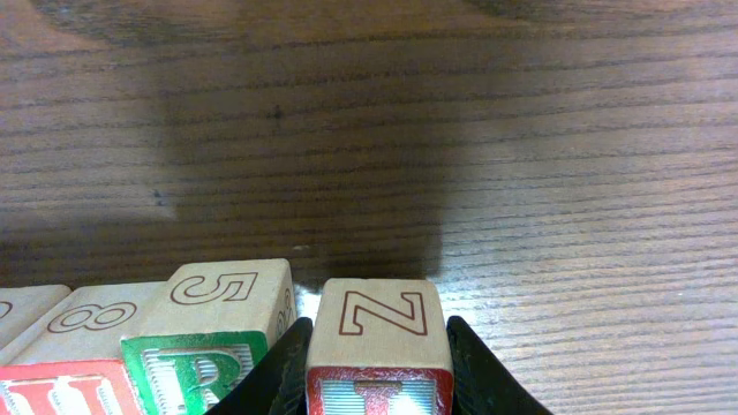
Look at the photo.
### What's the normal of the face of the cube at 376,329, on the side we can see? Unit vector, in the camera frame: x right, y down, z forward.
(-0.01, -0.92, -0.39)

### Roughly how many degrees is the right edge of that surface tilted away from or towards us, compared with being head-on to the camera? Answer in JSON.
{"direction": "none", "degrees": 0}

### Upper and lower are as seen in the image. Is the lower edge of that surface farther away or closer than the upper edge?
closer

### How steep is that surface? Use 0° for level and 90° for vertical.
88 degrees

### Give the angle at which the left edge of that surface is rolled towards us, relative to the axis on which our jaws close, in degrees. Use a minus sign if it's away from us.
-1

